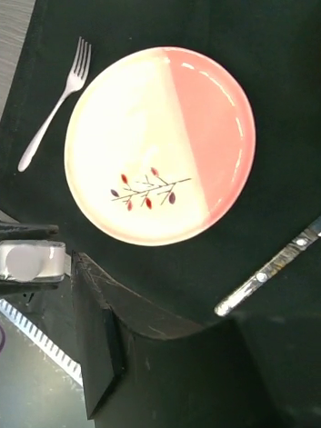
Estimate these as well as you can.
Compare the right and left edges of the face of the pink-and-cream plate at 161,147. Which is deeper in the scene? The left edge
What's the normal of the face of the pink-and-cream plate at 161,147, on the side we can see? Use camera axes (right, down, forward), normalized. x=-0.35, y=0.08, z=-0.93
